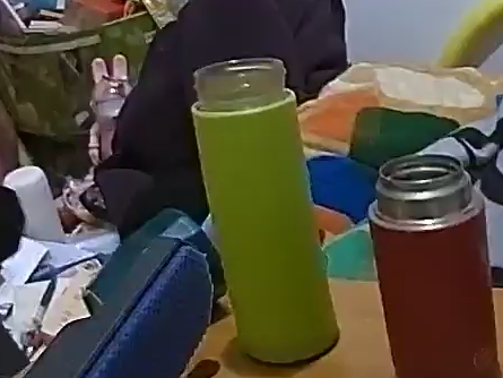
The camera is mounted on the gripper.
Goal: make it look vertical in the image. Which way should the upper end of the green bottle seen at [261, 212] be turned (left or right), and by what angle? Turn it 12° right
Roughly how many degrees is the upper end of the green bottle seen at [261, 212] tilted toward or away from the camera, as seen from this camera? 21° toward the camera
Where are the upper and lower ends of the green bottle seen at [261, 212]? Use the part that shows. [234, 60] and [297, 362]
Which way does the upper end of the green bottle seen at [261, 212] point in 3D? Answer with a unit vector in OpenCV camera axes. [-0.18, -0.93, -0.31]
